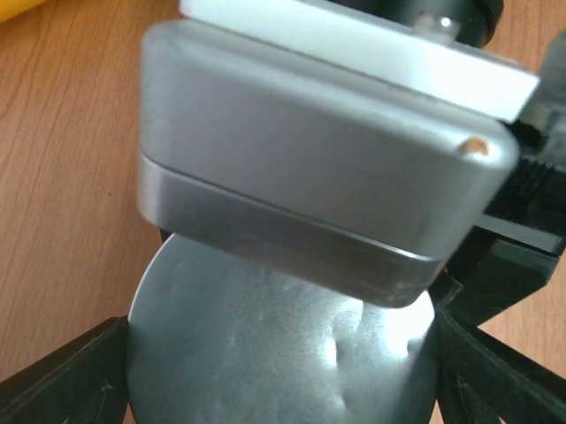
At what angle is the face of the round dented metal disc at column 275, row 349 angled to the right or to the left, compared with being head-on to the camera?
1 deg left
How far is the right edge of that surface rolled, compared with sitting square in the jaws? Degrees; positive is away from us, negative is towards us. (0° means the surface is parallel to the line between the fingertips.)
0
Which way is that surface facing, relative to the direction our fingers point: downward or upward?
Up
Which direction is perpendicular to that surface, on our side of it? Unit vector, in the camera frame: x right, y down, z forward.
x=0.01, y=-0.29, z=-0.96
